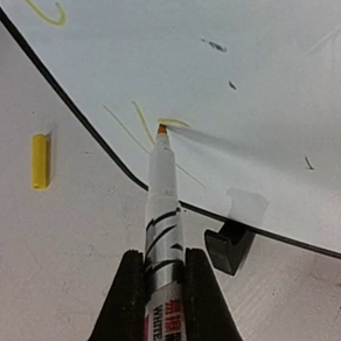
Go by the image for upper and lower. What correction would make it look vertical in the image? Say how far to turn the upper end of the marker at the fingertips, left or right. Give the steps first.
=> Ends: upper (x=162, y=125); lower (x=165, y=340)
Result: Turn it right by 1 degree.
